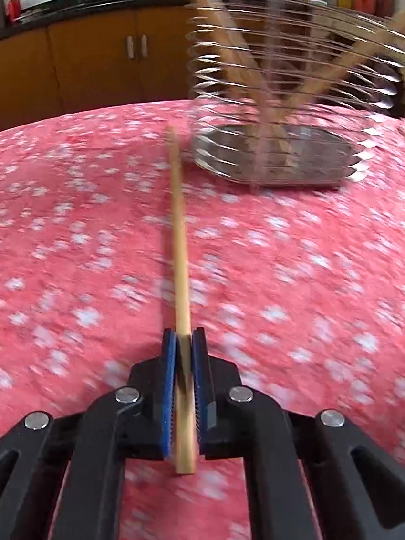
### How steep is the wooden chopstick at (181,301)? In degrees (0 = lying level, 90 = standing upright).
1°

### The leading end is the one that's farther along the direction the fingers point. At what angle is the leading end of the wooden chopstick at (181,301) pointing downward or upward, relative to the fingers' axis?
36° upward

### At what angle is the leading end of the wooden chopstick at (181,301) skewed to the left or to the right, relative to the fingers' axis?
3° to the left

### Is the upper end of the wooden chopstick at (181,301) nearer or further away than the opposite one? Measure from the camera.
Further away

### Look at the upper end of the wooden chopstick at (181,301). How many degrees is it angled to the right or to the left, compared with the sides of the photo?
2° to the left

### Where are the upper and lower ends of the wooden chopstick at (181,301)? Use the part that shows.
(175,126) and (189,473)

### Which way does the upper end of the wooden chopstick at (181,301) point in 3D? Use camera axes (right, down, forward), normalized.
x=-0.08, y=-0.80, z=0.60

